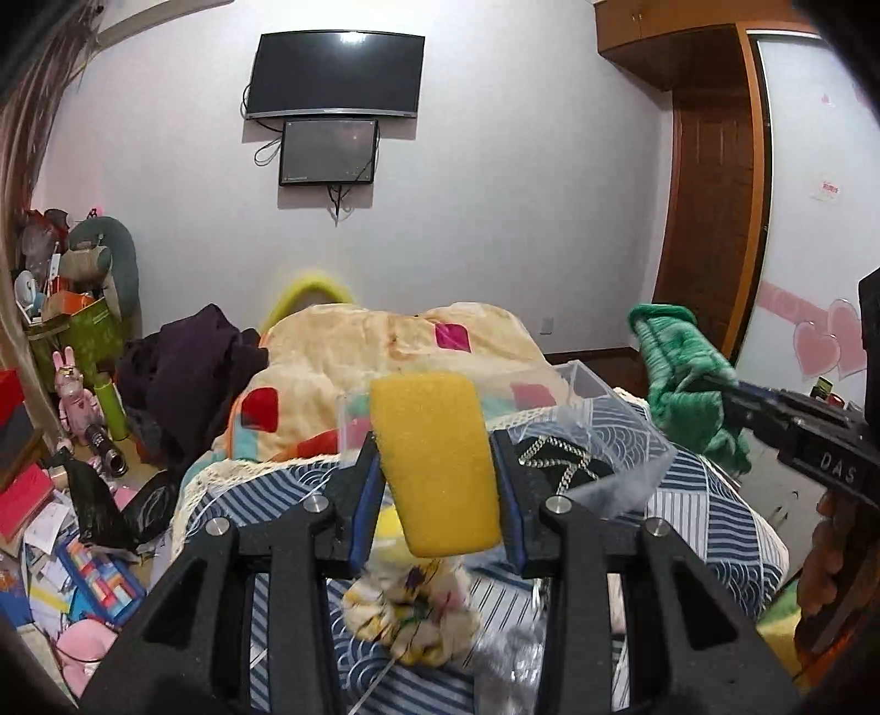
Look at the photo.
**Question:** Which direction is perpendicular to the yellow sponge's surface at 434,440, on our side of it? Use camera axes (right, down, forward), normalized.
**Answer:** x=0.10, y=-0.44, z=-0.89

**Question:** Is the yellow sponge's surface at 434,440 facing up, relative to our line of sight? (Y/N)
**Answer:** Y

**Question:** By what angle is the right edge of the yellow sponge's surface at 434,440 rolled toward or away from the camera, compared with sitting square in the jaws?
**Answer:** 5° away from the camera

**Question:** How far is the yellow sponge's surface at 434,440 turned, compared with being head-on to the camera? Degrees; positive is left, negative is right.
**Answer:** -5

